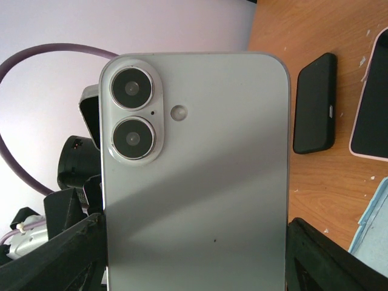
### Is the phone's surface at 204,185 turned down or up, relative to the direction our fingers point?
up

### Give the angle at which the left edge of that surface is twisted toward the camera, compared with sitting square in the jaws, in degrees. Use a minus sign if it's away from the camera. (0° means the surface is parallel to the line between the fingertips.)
5

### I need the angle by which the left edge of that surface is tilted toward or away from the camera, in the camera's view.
toward by 6°

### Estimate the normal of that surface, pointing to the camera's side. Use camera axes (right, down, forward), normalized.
(0.06, 0.06, -1.00)

